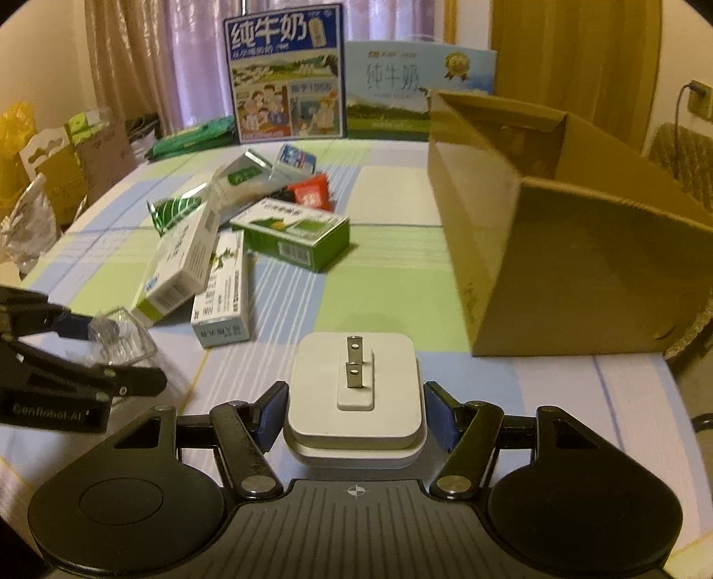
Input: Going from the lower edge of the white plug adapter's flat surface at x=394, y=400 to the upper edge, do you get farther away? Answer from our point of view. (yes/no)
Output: Yes.
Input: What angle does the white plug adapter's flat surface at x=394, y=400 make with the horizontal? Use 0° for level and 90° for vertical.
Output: 0°.
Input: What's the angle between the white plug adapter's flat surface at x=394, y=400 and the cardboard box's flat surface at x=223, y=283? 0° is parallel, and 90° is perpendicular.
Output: 2°.
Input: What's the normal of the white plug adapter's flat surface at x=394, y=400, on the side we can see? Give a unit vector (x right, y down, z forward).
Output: [-0.01, -0.75, -0.67]
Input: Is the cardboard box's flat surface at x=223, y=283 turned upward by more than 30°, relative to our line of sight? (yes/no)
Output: Yes.
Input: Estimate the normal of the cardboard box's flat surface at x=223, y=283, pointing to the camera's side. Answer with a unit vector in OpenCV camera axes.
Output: [-0.03, -0.77, -0.64]
